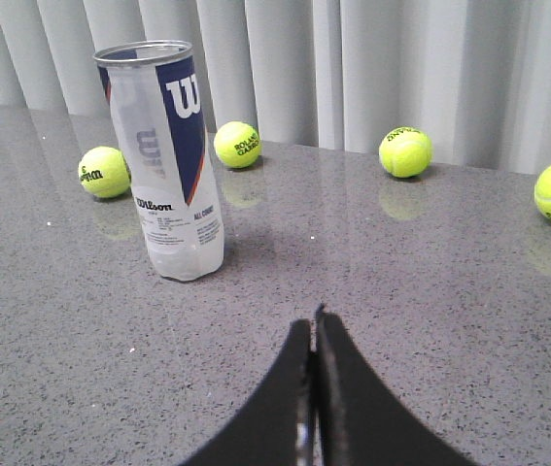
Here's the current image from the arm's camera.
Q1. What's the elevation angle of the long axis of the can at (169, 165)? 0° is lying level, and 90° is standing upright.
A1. 82°

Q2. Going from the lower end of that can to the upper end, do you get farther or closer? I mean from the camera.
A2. closer

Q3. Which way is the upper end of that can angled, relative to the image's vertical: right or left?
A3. left

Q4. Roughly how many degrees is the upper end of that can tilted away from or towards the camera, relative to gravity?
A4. towards the camera by 8°

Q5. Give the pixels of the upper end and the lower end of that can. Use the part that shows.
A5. (142, 41) and (194, 278)

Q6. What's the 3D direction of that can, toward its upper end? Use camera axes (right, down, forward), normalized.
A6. [-0.06, -0.80, -0.60]

